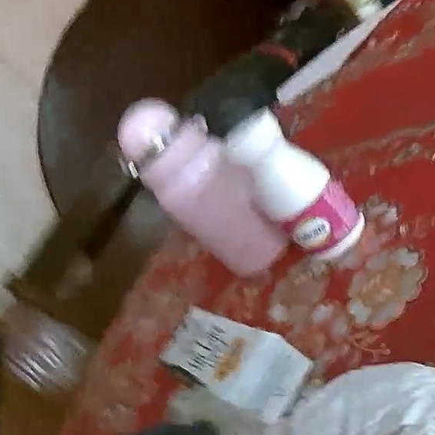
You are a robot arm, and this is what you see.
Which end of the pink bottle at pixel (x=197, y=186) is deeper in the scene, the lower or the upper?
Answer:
The lower end.
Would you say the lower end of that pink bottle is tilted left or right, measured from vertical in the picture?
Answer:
Right.
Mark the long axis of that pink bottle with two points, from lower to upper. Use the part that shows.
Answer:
(x=266, y=269) and (x=130, y=105)
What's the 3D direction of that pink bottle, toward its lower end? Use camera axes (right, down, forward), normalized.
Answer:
[0.64, 0.74, 0.22]
